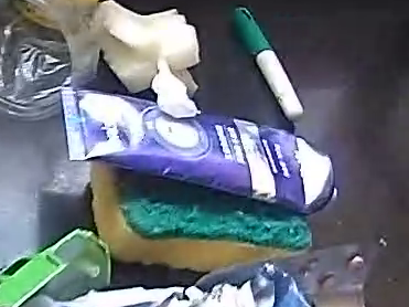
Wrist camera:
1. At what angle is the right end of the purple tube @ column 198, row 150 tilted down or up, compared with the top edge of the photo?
down by 13 degrees
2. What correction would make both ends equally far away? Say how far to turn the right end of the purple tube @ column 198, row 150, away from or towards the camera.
turn it towards the camera by 26 degrees
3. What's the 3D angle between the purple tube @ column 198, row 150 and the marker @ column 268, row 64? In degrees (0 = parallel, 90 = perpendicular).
81 degrees
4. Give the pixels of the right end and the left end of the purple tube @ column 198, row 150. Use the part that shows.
column 336, row 185 and column 57, row 120
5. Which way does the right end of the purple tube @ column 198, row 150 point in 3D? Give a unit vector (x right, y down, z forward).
[0.89, 0.19, 0.42]
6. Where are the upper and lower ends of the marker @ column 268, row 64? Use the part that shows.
column 235, row 9 and column 299, row 120
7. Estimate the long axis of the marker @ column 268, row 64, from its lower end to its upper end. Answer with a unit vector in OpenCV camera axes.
[-0.30, -0.74, 0.60]
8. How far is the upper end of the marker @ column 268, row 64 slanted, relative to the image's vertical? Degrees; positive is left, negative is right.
30
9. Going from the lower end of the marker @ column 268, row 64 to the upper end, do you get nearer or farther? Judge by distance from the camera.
farther
